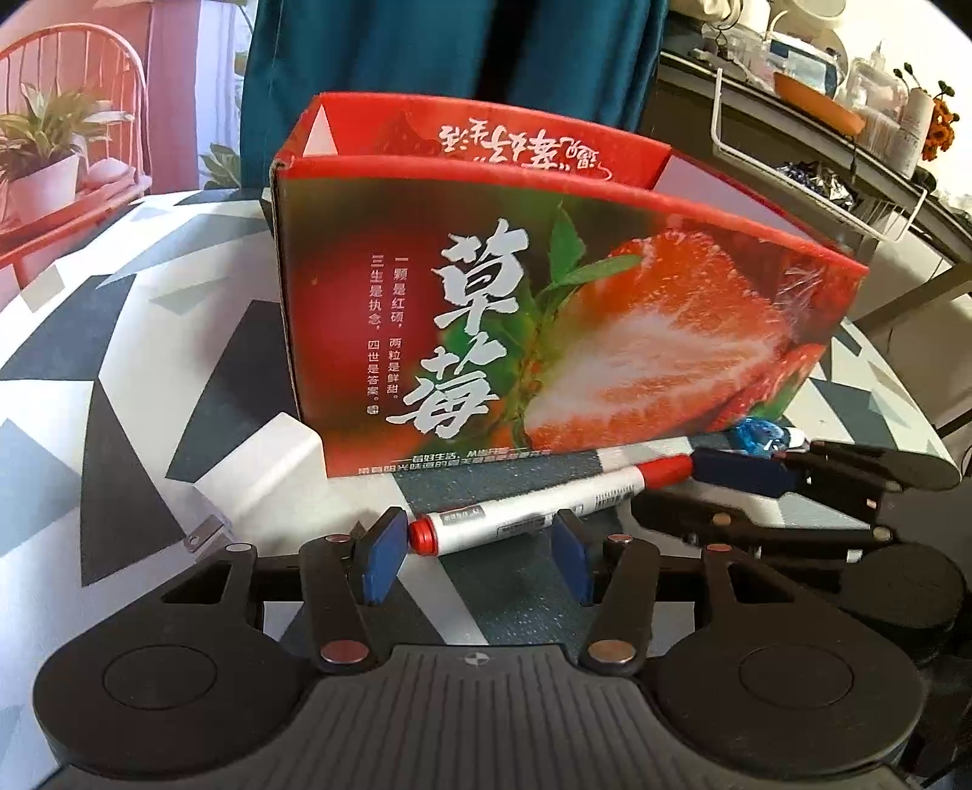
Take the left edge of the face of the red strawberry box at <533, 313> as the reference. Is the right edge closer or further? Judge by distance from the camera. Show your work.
Normal (right, down, forward): x=0.27, y=0.66, z=-0.70
Result: Further
